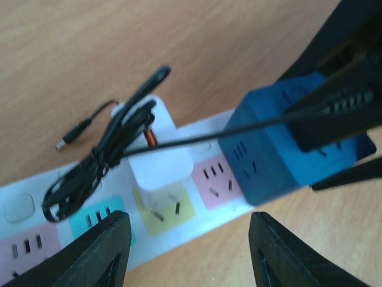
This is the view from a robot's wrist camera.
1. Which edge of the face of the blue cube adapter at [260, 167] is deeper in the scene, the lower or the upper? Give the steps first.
Normal (right, down, forward): (-0.90, 0.30, -0.31)
Result: The lower edge.
